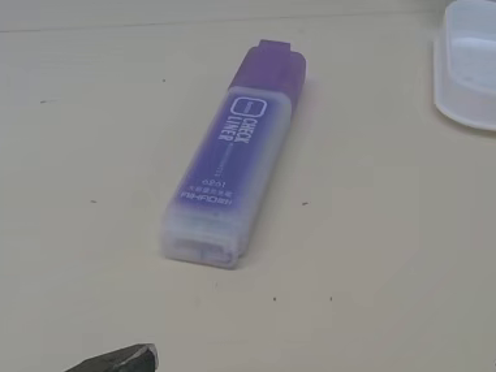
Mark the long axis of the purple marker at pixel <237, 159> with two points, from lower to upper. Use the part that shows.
<194, 267> and <285, 41>
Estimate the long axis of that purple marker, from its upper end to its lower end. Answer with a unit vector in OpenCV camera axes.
[-0.24, 0.63, -0.73]
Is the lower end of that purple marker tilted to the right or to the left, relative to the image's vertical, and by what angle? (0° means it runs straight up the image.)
22 deg to the left
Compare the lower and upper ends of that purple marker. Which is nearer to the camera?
the lower end
